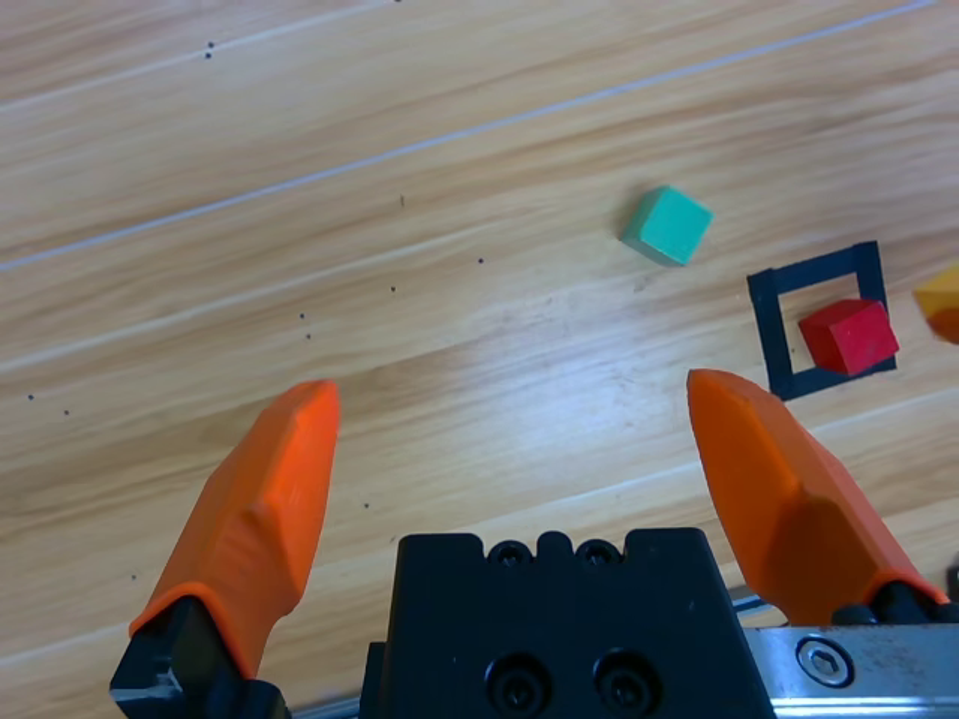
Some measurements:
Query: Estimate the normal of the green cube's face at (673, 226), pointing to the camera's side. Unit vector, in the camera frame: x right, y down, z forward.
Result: (0.06, 0.14, -0.99)
